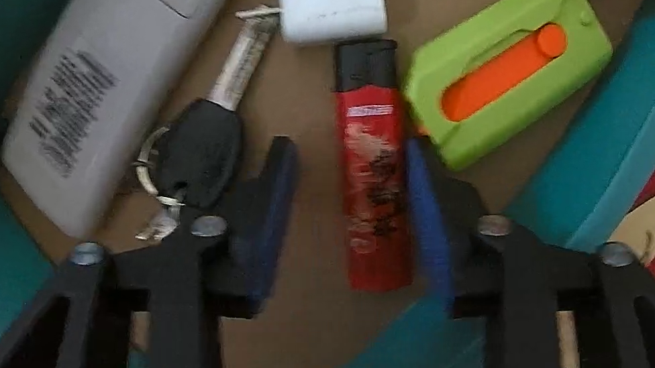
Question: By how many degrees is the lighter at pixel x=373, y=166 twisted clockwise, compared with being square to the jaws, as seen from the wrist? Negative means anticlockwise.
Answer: -6

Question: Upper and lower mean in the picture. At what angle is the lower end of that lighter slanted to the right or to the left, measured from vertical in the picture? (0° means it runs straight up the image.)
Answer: 5° right

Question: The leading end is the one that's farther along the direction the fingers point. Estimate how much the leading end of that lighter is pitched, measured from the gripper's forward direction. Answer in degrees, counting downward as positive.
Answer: -67

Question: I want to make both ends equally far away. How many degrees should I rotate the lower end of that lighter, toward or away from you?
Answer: Turn it 10° toward me

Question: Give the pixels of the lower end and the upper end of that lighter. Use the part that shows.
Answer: x=385, y=292 and x=361, y=39

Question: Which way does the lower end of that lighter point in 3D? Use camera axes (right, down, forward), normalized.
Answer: [0.10, 0.98, 0.20]

